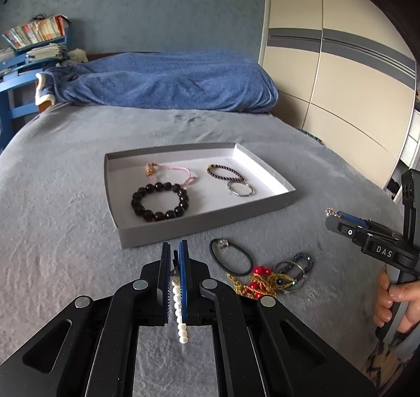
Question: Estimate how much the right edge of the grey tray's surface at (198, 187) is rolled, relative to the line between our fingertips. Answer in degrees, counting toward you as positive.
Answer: -4

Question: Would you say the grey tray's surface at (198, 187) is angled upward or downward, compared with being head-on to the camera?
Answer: upward

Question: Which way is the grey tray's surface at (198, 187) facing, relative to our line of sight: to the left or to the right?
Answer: to the right

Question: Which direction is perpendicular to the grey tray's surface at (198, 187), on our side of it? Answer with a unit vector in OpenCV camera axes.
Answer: x=0.20, y=-0.77, z=-0.61

